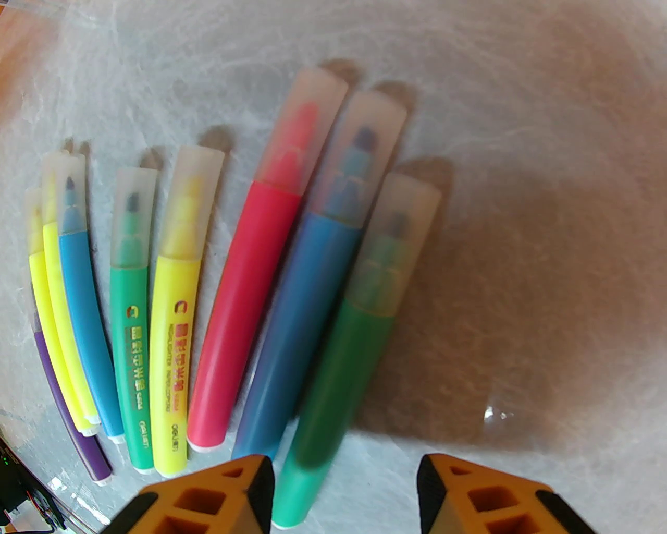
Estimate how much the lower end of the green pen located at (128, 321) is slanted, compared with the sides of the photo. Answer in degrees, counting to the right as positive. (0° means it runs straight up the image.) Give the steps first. Ends: lower (145, 473); upper (141, 168)
Result: 1
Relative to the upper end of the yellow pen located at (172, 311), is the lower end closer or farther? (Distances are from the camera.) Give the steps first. Ends: lower (170, 477); upper (203, 147)
Axis, upper to lower (right, down, forward): (-0.23, 0.97, 0.12)
Result: farther
